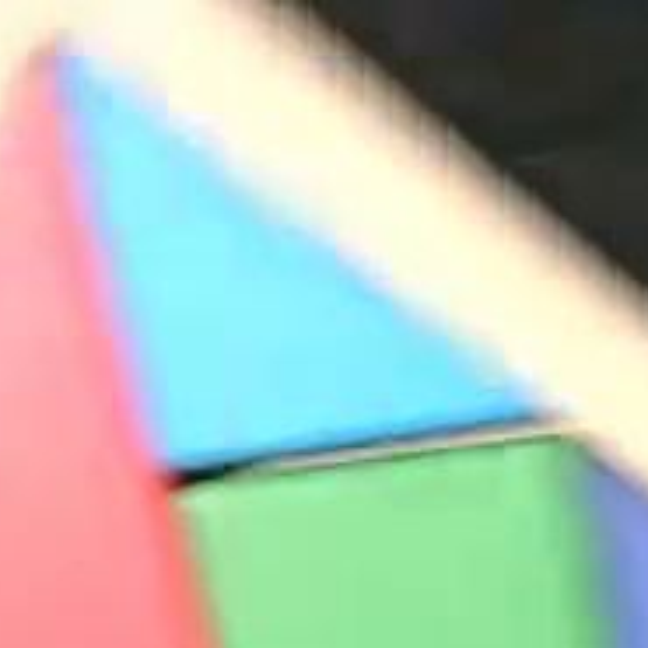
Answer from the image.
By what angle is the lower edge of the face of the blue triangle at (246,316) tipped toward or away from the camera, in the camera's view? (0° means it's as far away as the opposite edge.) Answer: 1 degree away
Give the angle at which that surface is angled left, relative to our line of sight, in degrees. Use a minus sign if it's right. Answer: 18
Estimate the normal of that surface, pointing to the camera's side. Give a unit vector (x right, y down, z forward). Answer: x=-0.27, y=0.01, z=-0.96
